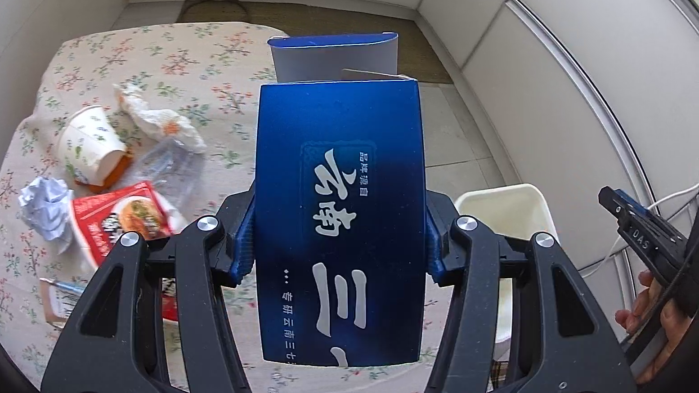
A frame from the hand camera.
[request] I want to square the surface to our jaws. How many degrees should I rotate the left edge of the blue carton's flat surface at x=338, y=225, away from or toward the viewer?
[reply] turn it 5 degrees toward the viewer
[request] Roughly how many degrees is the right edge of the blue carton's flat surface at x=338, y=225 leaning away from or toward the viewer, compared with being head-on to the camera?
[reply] 4 degrees toward the viewer
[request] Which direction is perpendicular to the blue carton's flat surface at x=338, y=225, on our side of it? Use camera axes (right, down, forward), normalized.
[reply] [-0.03, 0.03, -1.00]
